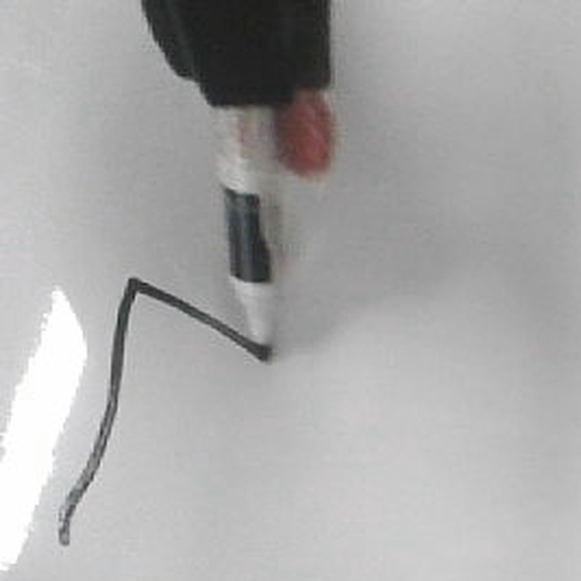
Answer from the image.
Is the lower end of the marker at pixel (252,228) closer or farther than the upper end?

farther

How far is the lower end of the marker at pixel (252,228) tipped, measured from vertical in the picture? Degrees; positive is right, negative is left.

3

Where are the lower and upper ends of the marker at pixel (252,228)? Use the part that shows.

(259,344) and (245,105)

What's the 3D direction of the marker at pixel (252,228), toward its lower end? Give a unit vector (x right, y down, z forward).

[0.00, 0.77, 0.64]

